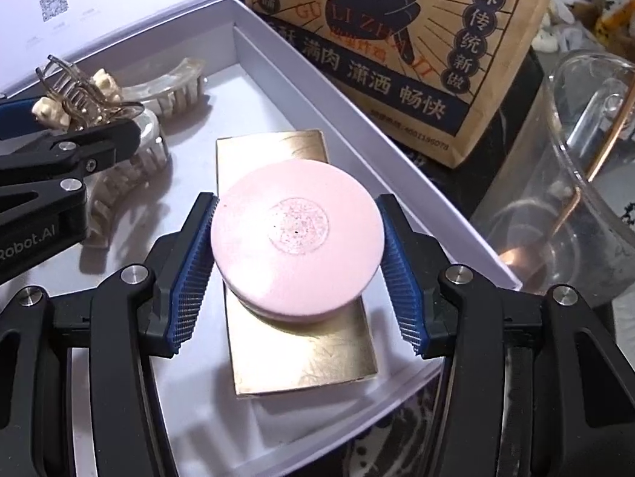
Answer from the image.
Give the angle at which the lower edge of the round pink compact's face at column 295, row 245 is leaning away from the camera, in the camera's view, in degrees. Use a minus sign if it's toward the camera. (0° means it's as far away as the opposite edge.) -18
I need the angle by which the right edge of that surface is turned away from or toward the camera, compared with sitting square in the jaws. 2° toward.
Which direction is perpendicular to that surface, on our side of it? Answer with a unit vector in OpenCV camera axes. [0.02, -0.32, -0.95]
